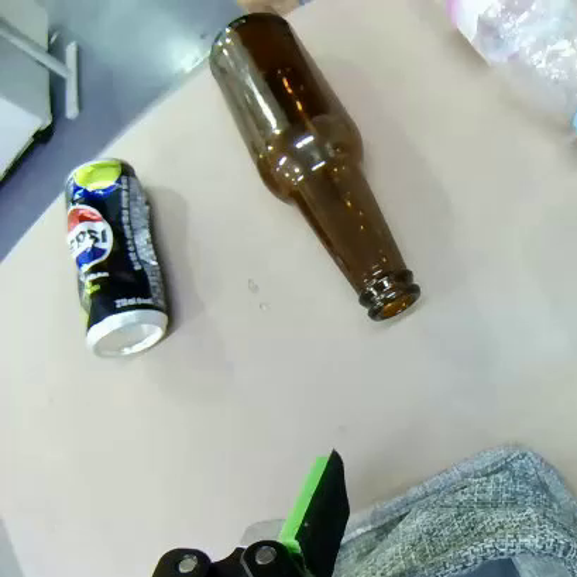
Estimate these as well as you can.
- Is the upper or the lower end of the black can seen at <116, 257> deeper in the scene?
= Upper
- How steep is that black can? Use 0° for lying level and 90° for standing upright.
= 2°
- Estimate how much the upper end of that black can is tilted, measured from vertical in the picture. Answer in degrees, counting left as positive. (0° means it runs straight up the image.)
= 11
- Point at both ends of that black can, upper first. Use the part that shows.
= <101, 159> and <138, 353>
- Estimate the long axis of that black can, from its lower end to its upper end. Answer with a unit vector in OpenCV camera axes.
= [-0.32, -0.90, 0.30]
